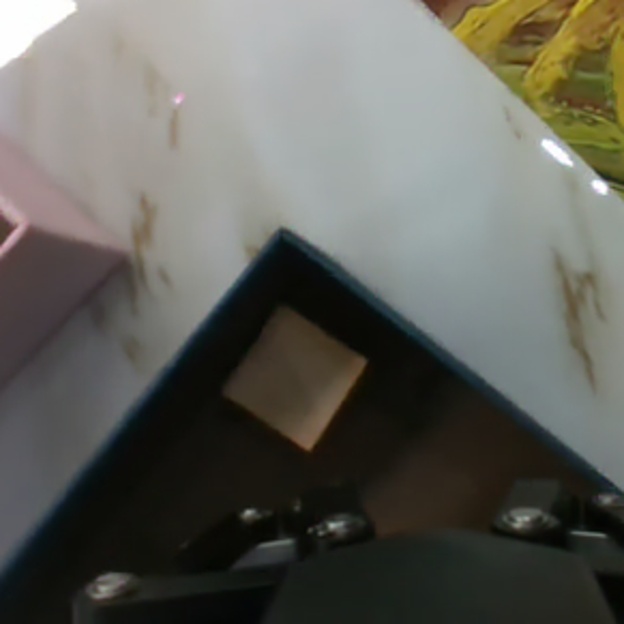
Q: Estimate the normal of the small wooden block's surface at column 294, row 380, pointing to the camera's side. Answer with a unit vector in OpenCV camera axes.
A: (-0.19, -0.05, -0.98)
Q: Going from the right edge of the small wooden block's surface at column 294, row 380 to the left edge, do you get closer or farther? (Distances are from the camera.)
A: farther
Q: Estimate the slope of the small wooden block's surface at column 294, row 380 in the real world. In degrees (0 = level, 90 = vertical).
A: 3 degrees
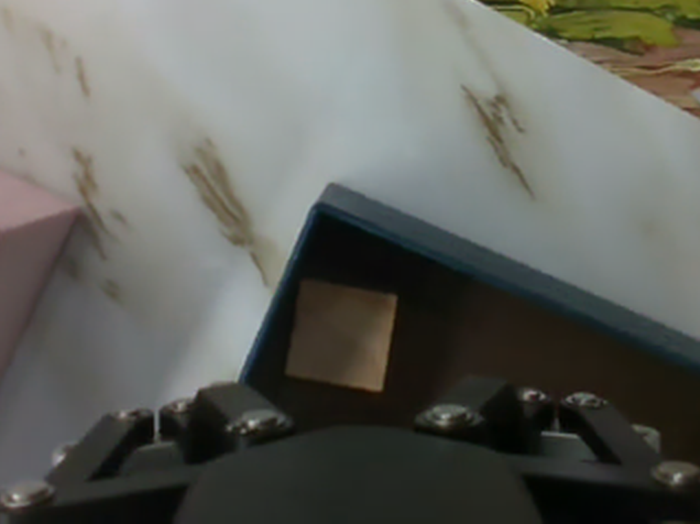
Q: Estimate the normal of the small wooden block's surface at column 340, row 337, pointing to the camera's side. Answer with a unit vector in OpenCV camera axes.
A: (-0.05, 0.12, -0.99)
